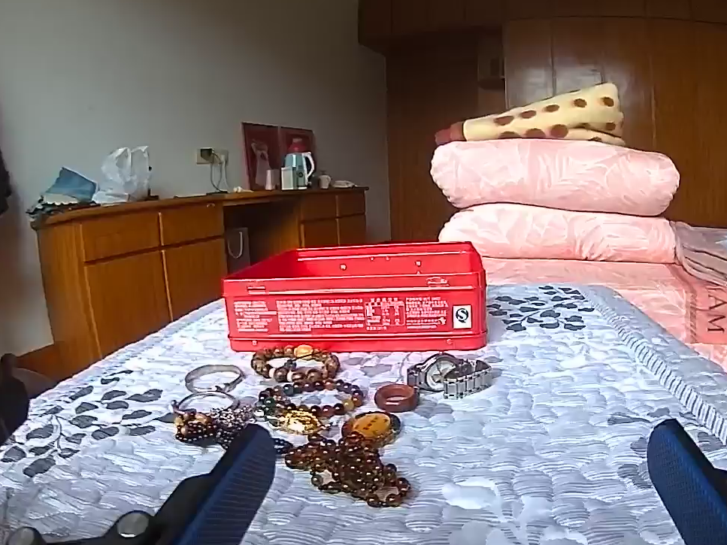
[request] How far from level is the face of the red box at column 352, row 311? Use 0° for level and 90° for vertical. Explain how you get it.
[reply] Normal (right, down, forward): (-0.17, 0.17, -0.97)
Up: (-0.07, -0.98, -0.16)
Result: 90 degrees.
